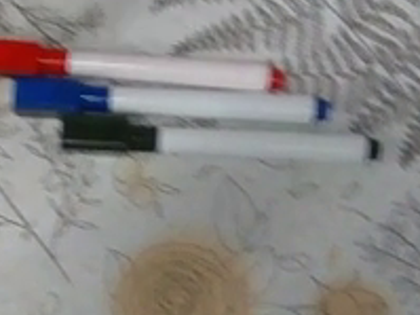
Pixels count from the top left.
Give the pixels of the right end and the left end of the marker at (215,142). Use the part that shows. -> (381,151) and (61,133)
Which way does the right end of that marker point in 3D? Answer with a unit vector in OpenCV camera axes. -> (0.99, 0.07, 0.11)
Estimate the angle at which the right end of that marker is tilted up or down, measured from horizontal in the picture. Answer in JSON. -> {"direction": "down", "degrees": 3}
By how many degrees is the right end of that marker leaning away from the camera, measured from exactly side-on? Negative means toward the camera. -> 7
